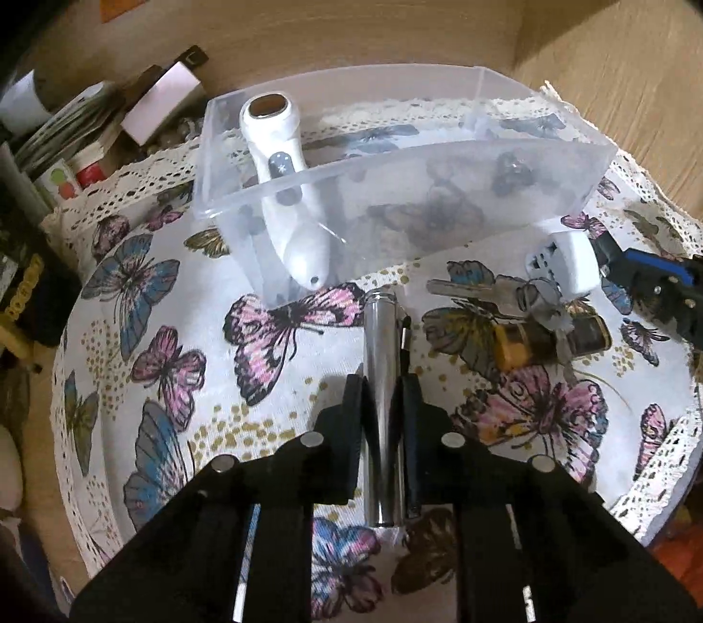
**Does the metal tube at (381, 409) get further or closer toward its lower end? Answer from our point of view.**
closer

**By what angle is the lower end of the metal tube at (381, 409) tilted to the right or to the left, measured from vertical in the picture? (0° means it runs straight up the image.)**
1 degree to the right

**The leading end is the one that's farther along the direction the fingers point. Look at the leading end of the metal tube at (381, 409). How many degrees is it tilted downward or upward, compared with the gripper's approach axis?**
38 degrees upward

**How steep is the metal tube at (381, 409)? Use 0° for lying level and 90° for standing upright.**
7 degrees

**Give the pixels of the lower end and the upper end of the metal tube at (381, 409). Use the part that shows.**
(383, 526) and (380, 289)

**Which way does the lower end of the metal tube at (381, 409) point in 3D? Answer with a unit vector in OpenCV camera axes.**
[-0.05, 0.80, -0.59]

